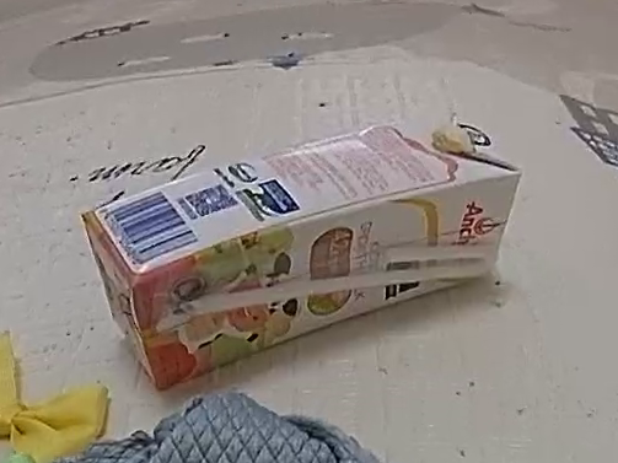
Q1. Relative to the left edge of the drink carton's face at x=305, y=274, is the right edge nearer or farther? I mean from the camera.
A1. Farther.

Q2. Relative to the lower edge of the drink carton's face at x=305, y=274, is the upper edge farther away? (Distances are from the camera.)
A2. Nope.

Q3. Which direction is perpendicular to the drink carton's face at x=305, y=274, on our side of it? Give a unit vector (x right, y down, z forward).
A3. [0.47, 0.54, -0.69]

